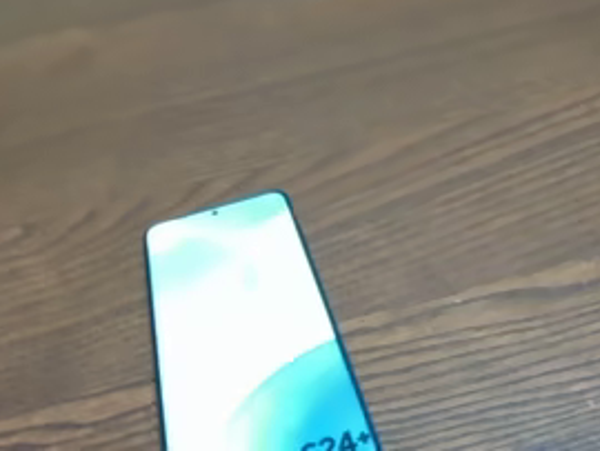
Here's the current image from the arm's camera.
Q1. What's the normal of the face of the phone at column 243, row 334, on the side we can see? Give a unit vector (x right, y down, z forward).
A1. x=-0.16, y=-0.72, z=-0.67

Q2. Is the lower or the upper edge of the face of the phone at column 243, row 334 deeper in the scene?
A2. Upper.

